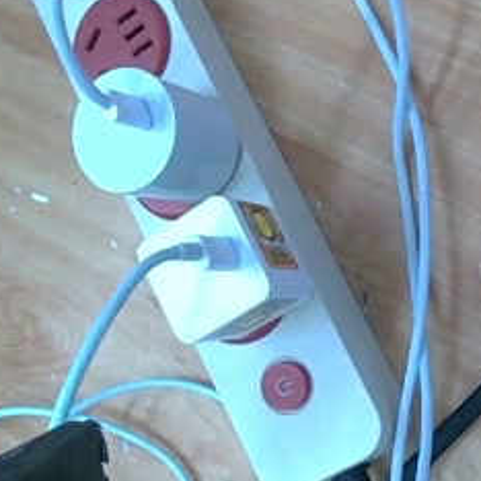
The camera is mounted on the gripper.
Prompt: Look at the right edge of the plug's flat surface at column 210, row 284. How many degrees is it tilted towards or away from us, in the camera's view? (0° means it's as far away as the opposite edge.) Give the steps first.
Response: Normal (right, down, forward): (-0.42, 0.00, -0.91)
Result: Towards by 27 degrees

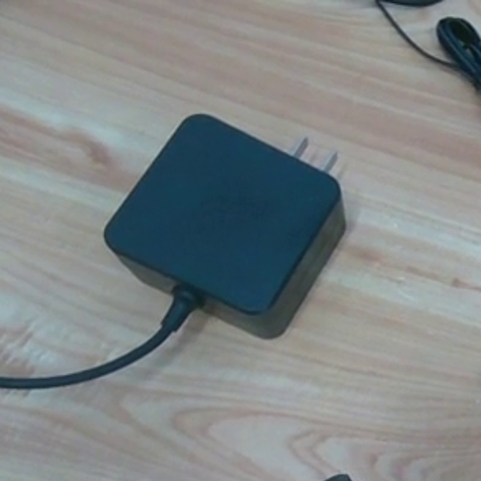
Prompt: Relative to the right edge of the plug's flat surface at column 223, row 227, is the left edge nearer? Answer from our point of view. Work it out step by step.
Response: Normal (right, down, forward): (-0.18, -0.42, -0.89)
Result: No

